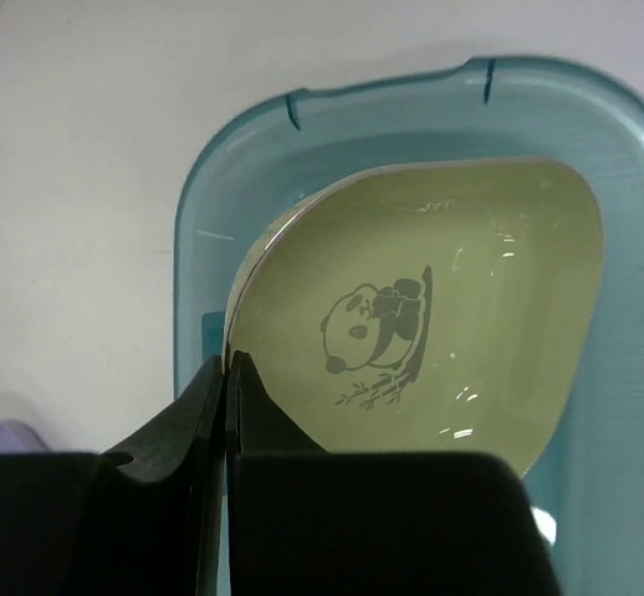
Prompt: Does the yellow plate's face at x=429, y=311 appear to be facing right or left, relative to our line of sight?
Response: Right

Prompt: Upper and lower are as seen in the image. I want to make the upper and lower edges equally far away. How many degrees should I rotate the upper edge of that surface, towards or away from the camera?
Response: Turn it 16 degrees away from the camera

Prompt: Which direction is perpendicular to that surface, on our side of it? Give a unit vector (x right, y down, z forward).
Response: (0.19, 0.23, -0.95)

